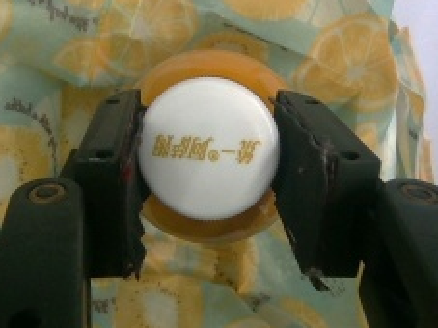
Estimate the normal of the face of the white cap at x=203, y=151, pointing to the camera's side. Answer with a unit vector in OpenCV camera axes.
(0.05, 0.16, -0.99)

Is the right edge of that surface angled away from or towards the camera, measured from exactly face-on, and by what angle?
Away by 1°.

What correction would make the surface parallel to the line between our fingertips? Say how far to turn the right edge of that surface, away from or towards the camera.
Turn it away from the camera by 4°.

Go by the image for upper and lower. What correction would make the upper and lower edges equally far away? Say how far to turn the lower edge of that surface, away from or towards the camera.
Turn it towards the camera by 8°.

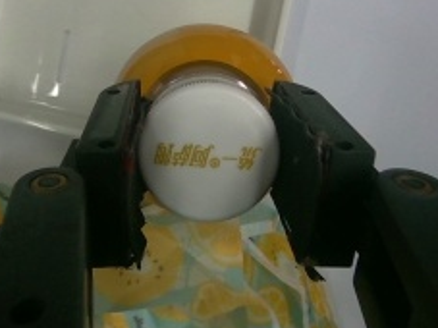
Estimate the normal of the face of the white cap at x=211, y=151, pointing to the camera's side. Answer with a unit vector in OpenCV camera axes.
(0.07, 0.29, -0.96)

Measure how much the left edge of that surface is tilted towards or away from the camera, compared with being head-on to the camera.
Towards by 3°.

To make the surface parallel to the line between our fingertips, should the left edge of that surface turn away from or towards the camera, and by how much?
Turn it towards the camera by 3°.

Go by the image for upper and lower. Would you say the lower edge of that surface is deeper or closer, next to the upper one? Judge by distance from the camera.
Deeper.

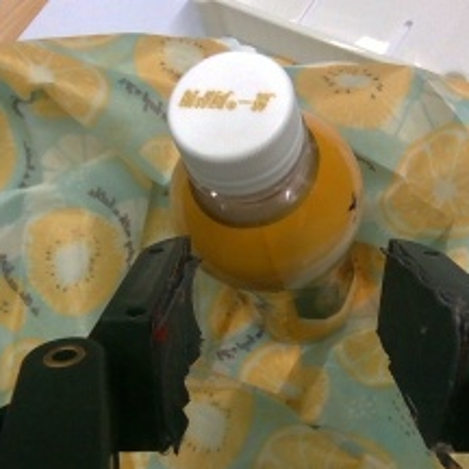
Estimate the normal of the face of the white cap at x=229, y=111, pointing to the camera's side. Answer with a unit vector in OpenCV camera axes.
(-0.22, -0.31, -0.92)

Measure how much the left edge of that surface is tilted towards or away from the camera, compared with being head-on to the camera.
Away by 16°.

